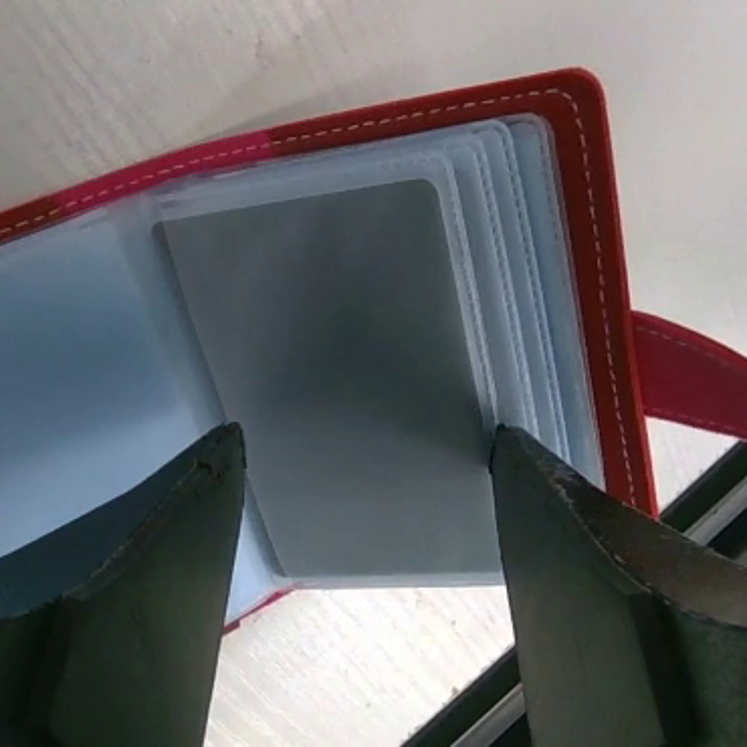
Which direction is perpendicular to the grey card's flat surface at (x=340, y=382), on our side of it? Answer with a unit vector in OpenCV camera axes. [-0.23, 0.44, -0.87]
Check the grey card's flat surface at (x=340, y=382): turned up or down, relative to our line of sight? Down.
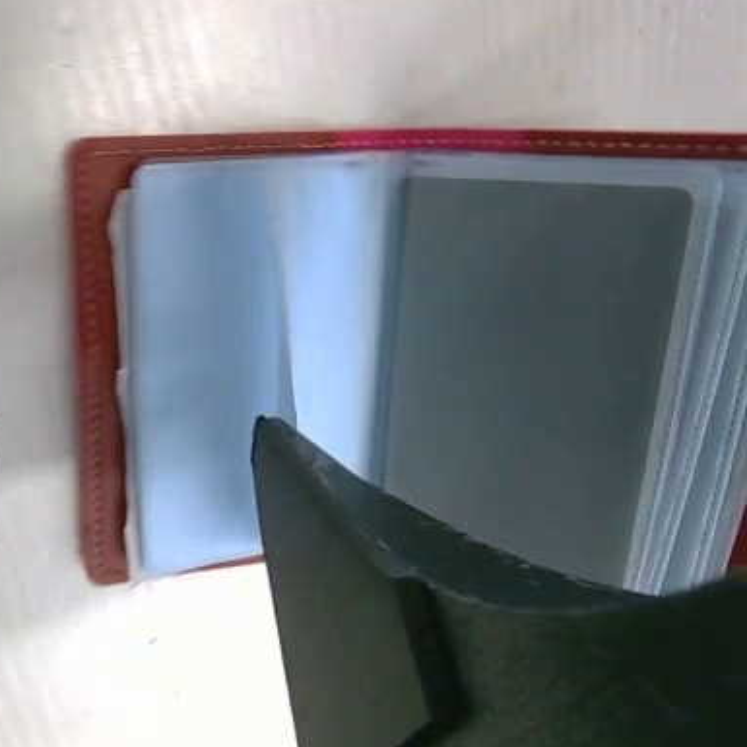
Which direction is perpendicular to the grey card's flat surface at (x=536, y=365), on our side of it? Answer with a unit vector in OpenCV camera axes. [-0.67, 0.16, -0.72]
